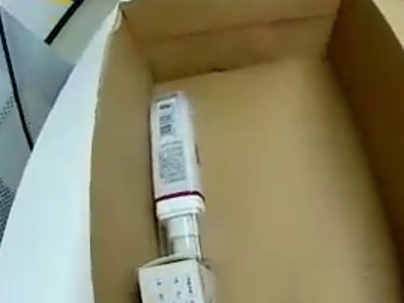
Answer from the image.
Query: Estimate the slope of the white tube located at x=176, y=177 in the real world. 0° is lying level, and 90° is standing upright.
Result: 4°
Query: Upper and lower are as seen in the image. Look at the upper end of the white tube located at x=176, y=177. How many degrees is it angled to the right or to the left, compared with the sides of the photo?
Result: left by 4°
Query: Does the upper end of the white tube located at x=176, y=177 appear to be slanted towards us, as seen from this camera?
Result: no
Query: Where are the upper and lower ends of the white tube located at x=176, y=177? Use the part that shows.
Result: x=172, y=93 and x=183, y=260
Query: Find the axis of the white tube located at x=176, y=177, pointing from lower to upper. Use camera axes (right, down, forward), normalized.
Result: (-0.09, -0.90, 0.43)
